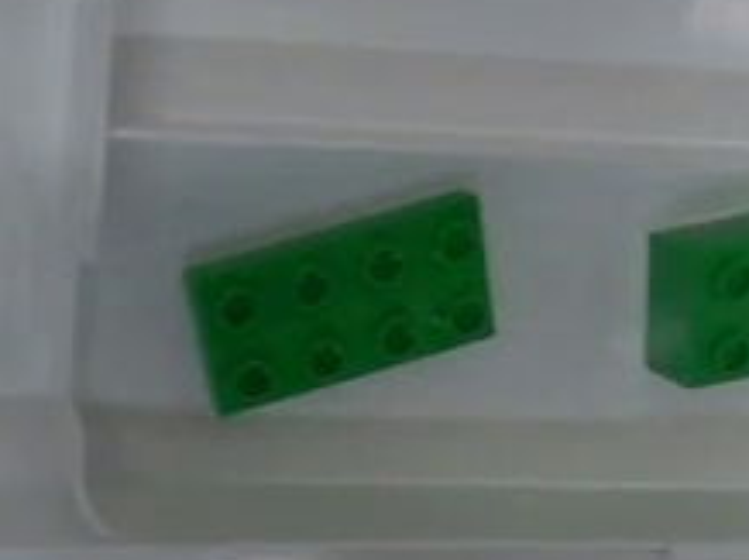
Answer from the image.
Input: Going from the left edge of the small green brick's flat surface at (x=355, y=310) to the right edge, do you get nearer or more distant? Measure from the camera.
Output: More distant
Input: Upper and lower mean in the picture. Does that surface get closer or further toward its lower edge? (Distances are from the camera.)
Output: Further
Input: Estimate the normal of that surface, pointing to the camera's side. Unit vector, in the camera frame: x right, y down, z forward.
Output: [0.35, 0.15, -0.92]
